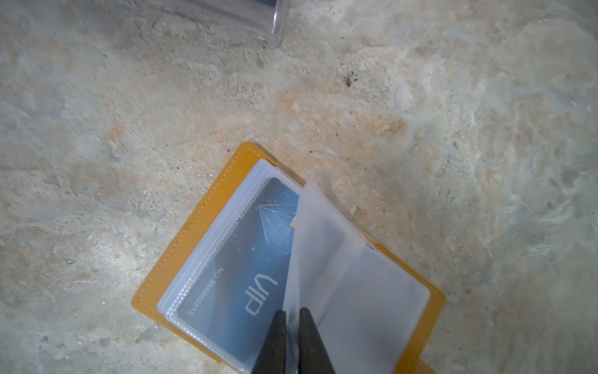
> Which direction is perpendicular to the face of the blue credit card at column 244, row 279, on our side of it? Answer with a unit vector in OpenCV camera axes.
(0.15, -0.13, -0.98)
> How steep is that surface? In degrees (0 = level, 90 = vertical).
3°
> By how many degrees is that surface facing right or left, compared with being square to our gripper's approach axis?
Right by 6°
